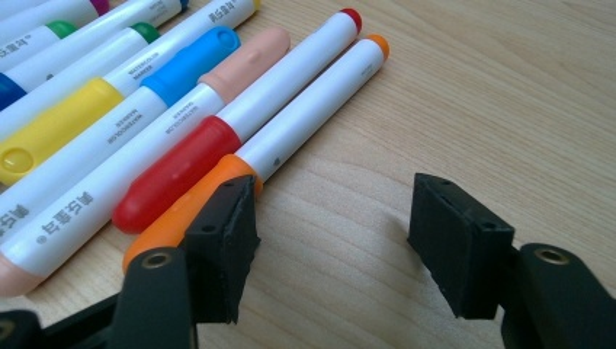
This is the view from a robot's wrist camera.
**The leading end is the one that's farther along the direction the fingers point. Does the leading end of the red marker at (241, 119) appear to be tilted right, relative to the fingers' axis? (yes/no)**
Yes

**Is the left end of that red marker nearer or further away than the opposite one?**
Nearer

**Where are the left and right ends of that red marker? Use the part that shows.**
(117, 226) and (360, 17)

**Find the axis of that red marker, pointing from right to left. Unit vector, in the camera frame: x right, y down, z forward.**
x=-0.62, y=0.68, z=-0.40

